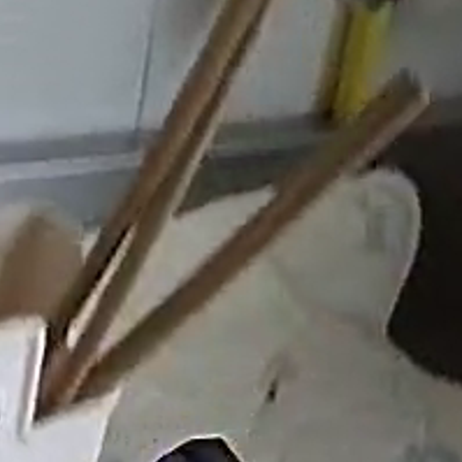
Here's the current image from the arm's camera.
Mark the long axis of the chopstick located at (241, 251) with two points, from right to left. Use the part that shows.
(414, 80) and (58, 413)
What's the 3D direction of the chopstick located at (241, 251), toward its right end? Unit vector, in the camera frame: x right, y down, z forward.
x=0.73, y=-0.66, z=-0.16
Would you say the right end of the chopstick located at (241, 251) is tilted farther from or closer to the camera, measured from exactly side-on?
closer
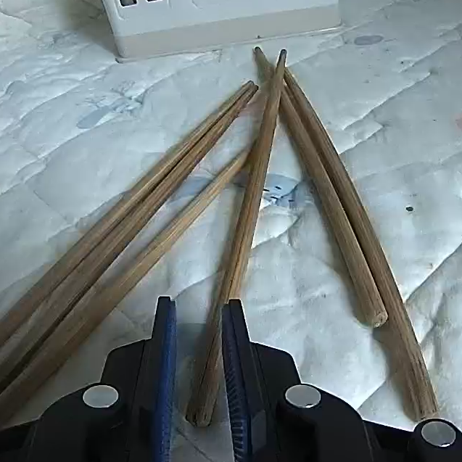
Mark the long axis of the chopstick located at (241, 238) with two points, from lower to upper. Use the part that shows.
(192, 423) and (283, 50)
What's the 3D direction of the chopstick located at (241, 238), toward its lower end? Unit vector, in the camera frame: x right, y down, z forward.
x=-0.20, y=0.74, z=-0.65
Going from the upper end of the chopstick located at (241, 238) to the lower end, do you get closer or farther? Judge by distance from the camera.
closer
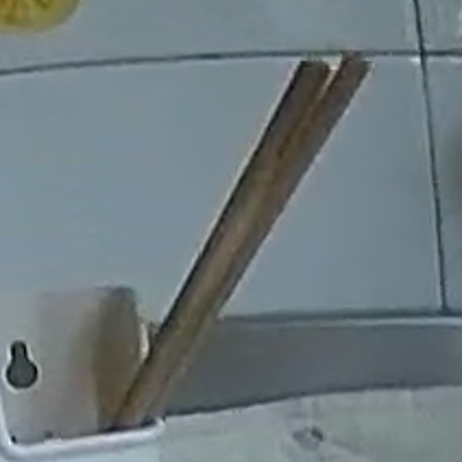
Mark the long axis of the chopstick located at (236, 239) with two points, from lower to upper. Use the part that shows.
(123, 436) and (346, 44)
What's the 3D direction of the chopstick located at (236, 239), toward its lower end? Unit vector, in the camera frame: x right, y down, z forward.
x=-0.47, y=0.83, z=0.29
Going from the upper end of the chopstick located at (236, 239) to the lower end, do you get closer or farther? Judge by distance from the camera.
farther
